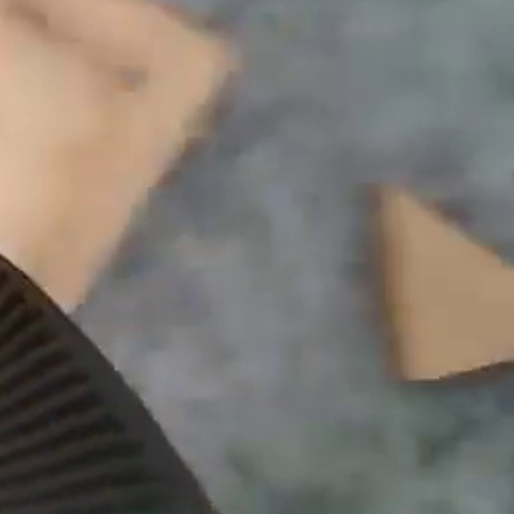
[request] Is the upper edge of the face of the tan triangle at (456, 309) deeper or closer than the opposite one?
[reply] closer
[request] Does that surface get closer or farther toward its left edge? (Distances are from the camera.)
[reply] closer
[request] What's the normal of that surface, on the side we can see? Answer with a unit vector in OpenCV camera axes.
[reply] (0.35, 0.29, -0.89)
